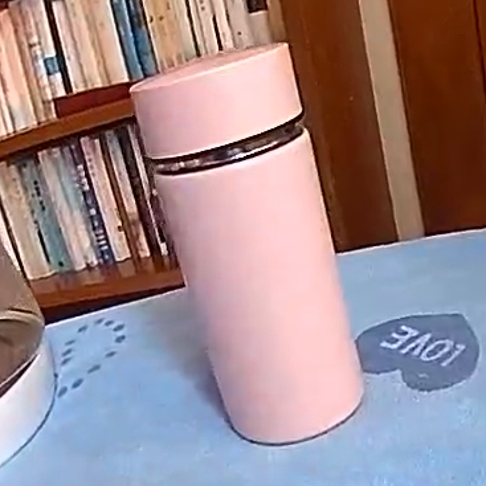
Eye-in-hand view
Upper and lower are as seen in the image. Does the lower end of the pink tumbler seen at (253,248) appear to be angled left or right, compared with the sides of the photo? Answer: Right
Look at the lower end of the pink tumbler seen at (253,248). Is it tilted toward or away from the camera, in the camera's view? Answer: Away
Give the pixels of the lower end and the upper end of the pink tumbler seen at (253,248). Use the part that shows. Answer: (310,437) and (203,58)
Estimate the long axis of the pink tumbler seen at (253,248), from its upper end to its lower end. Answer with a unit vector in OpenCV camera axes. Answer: x=0.28, y=0.92, z=0.28
